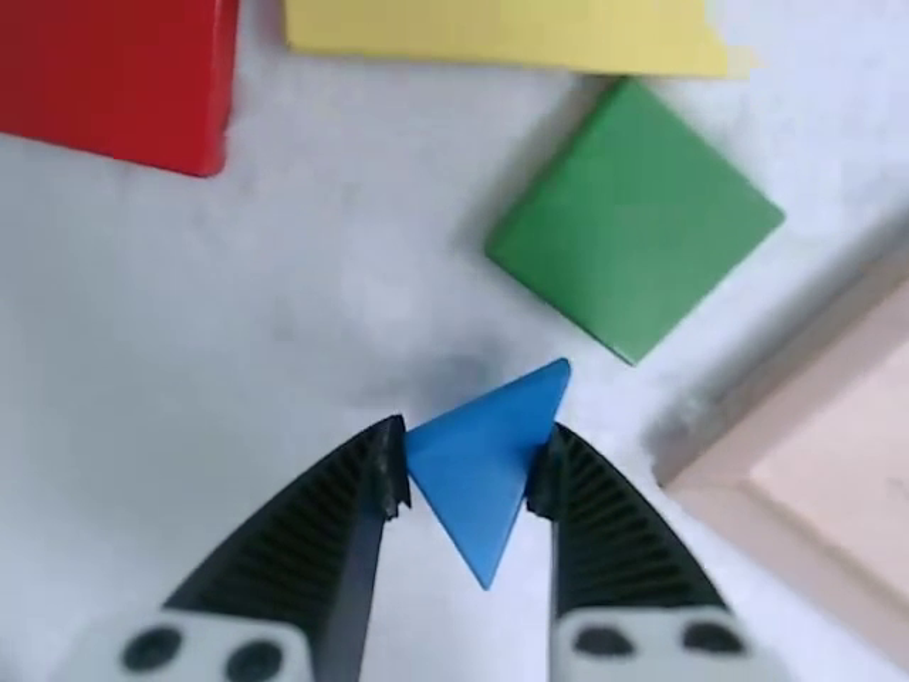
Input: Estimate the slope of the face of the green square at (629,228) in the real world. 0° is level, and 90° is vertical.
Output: 4°
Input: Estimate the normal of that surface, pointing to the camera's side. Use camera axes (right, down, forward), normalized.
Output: [-0.01, 0.37, -0.93]
